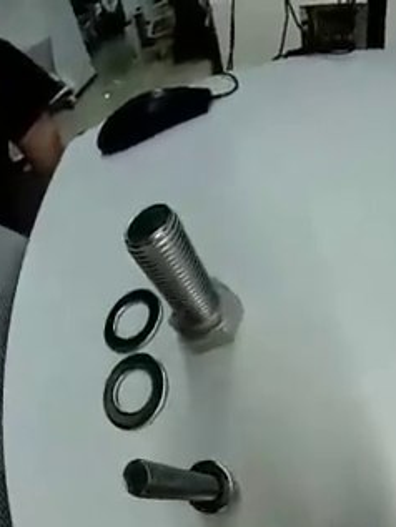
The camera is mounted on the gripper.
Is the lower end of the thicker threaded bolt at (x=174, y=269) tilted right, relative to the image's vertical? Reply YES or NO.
YES
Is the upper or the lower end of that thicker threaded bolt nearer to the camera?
upper
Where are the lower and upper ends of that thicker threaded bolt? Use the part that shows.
(x=209, y=328) and (x=142, y=210)
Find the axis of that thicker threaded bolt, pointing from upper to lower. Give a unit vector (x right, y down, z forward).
x=0.32, y=0.65, z=0.69
